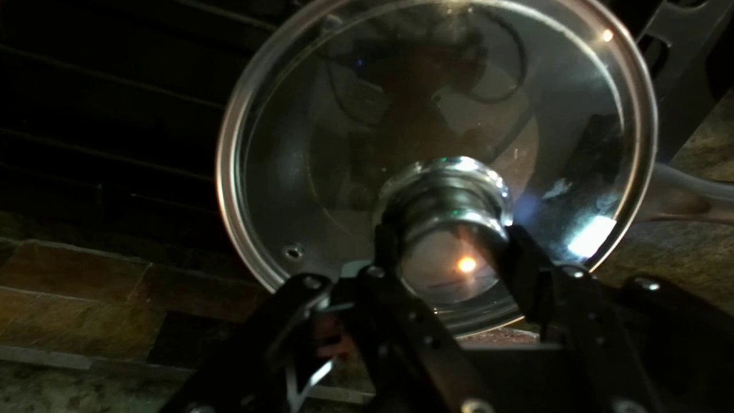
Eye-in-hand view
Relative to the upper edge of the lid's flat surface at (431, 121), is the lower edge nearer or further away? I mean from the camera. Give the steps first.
Normal (right, down, forward): x=0.05, y=0.54, z=-0.84
Result: Further away

